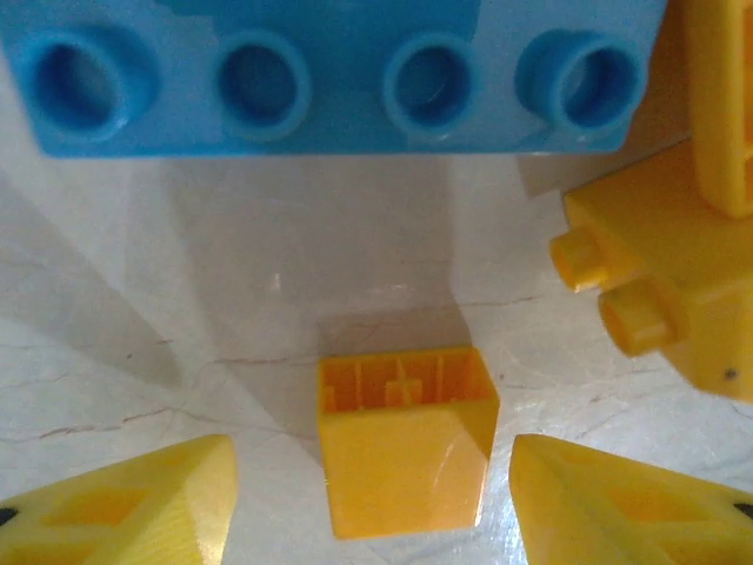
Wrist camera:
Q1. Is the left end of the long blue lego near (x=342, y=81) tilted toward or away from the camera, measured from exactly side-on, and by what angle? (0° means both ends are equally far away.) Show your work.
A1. Ends: left (x=11, y=82); right (x=649, y=84)
Axis, right to left (right, down, forward): [-0.99, 0.05, -0.13]
Result: toward the camera by 6 degrees

